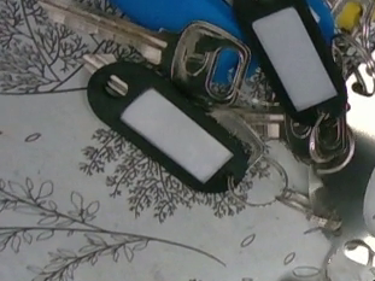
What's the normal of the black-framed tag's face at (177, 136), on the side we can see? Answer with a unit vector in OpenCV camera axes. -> x=-0.26, y=0.25, z=-0.93
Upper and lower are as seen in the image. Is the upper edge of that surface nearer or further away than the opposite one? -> nearer
